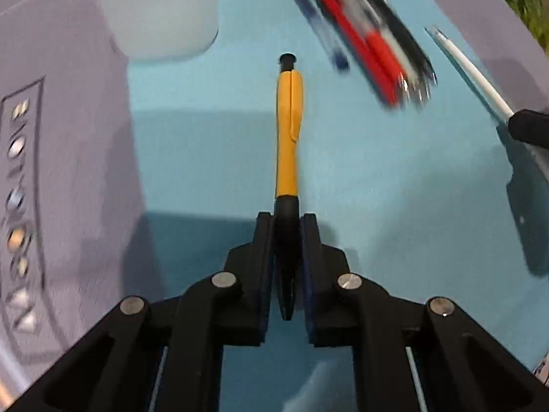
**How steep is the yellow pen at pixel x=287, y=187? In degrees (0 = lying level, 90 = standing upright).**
2 deg

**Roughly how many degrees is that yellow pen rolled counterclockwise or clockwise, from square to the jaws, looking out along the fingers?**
0 deg

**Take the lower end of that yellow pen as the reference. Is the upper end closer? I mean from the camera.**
No

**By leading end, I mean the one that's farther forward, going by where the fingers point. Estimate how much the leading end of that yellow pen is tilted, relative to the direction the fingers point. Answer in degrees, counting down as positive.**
-48

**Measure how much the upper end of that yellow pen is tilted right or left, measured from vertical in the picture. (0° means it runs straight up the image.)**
1 deg right

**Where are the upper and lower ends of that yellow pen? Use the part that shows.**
x=289, y=53 and x=286, y=319

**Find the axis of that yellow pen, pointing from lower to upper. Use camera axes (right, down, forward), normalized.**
(0.02, -0.96, 0.26)

